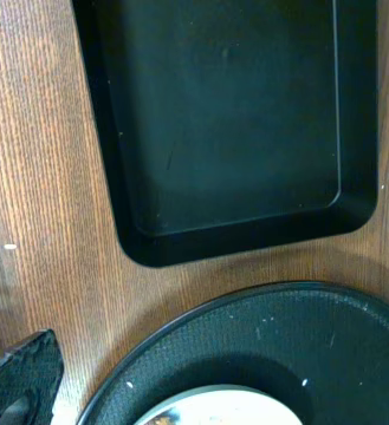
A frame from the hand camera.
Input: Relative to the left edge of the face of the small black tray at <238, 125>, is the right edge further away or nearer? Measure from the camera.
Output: further away
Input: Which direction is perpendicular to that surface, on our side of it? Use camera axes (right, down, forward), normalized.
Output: (0.13, 0.24, -0.96)
